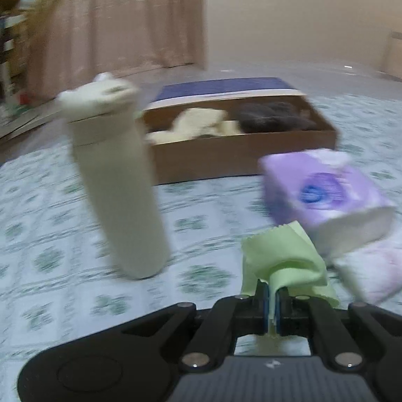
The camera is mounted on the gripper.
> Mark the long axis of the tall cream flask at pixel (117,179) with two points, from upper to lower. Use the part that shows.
(99,79) and (150,276)
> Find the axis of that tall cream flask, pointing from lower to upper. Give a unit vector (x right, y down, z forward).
(-0.11, -0.84, -0.53)
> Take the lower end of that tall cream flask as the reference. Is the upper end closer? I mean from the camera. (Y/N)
Y
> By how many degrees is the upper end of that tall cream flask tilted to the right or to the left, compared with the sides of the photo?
to the left by 14 degrees
